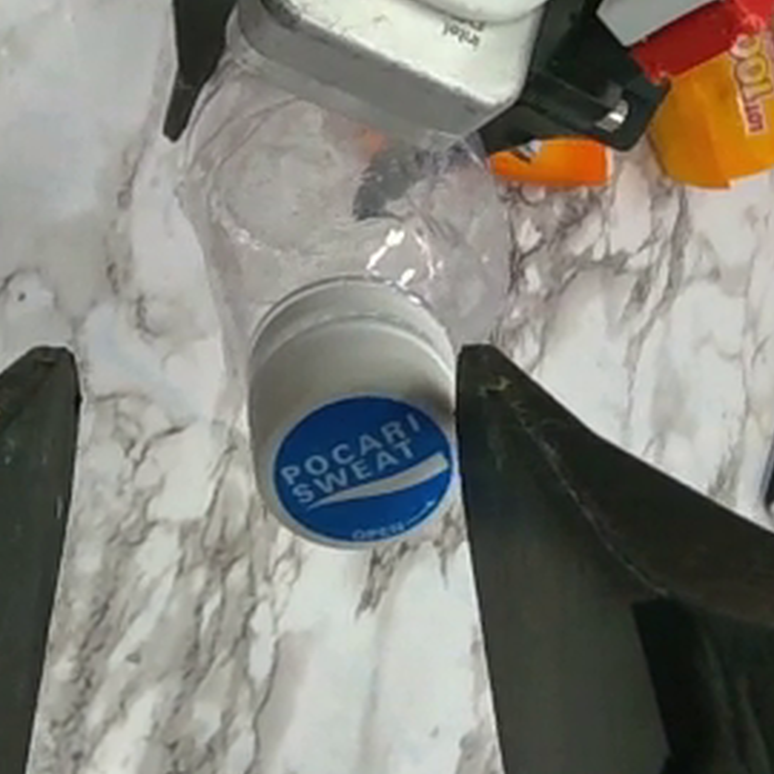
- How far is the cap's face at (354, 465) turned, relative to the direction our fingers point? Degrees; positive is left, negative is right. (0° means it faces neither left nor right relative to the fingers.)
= 3
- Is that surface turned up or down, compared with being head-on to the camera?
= Down
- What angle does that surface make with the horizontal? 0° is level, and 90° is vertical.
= 51°
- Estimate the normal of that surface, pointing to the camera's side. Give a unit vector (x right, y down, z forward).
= x=0.02, y=0.61, z=-0.79
